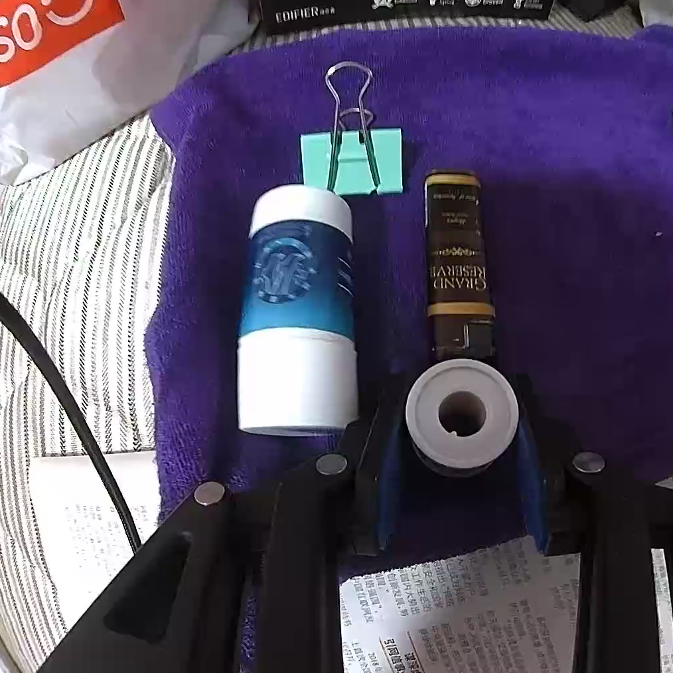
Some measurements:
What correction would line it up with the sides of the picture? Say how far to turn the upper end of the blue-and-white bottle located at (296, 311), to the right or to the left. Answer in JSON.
{"turn": "left", "degrees": 1}
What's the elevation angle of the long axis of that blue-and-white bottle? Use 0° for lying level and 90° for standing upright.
0°.
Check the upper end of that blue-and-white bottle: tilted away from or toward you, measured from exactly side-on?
Away.
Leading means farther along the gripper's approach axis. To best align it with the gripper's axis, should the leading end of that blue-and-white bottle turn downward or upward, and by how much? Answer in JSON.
{"turn": "down", "degrees": 51}
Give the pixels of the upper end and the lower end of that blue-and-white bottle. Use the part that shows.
(305, 184) and (299, 437)
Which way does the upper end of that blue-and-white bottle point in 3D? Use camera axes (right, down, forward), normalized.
x=-0.02, y=-0.95, z=0.30
